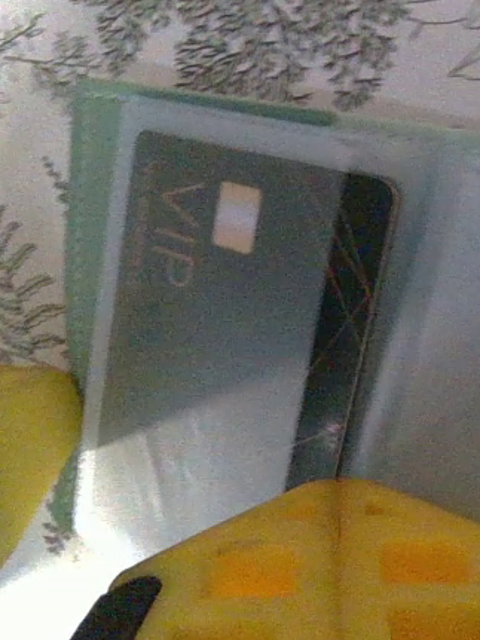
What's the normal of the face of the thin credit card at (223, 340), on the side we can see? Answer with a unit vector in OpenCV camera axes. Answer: x=-0.60, y=0.13, z=-0.79
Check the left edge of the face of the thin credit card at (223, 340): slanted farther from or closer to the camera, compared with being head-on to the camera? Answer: Farther.
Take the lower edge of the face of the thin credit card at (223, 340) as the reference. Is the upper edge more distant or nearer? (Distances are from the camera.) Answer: Nearer.
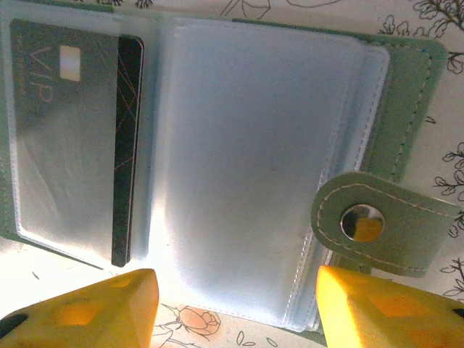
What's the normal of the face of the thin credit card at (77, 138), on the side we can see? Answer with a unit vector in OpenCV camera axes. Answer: x=-0.29, y=0.22, z=-0.93
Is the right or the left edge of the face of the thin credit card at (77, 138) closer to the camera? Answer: Right.
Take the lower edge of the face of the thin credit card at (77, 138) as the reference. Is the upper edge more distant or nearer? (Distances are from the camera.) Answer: Nearer.
